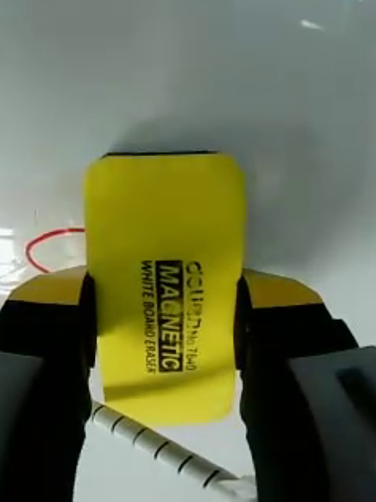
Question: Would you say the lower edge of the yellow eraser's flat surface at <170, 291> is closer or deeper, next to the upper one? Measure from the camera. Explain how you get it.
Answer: Normal (right, down, forward): x=0.08, y=0.26, z=-0.96
Result: Deeper

